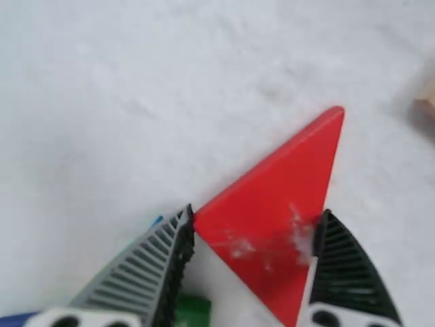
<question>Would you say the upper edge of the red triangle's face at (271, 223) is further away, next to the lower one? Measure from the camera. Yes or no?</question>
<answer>no</answer>
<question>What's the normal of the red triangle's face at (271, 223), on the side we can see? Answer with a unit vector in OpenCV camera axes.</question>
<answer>(-0.02, 0.25, -0.97)</answer>
